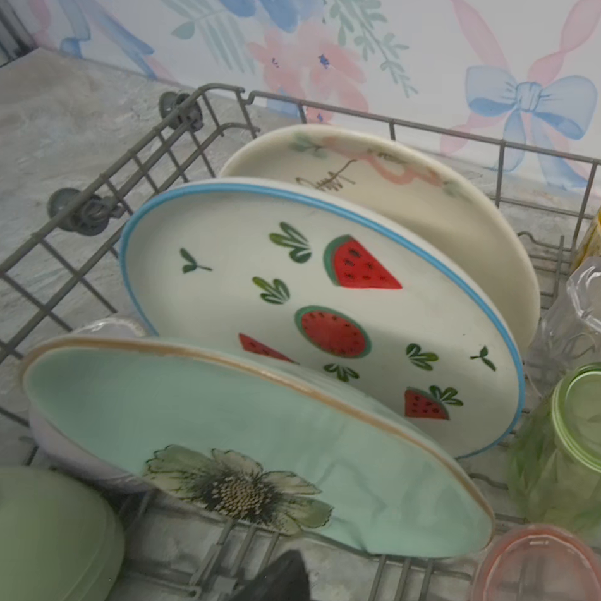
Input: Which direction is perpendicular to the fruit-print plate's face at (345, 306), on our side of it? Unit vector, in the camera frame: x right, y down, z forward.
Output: x=-0.46, y=0.69, z=-0.55
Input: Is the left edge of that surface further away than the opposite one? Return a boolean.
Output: true
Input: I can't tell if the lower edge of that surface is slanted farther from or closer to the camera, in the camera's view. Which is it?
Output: farther
